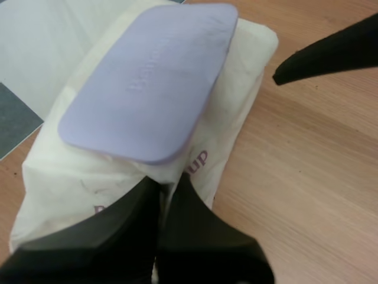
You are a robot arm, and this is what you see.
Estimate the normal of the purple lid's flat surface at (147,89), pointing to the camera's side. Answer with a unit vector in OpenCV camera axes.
(-0.14, -0.49, -0.86)
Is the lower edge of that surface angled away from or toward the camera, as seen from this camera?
toward
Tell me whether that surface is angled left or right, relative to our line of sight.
left
